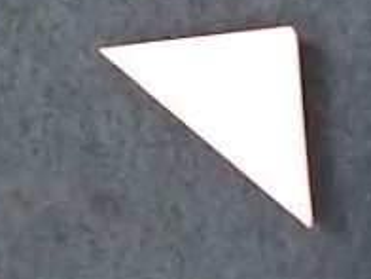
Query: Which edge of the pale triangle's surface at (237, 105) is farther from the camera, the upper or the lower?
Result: Upper.
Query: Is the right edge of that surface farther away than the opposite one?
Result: No.
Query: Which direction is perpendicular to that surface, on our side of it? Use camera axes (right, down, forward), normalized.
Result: x=-0.22, y=-0.11, z=-0.97
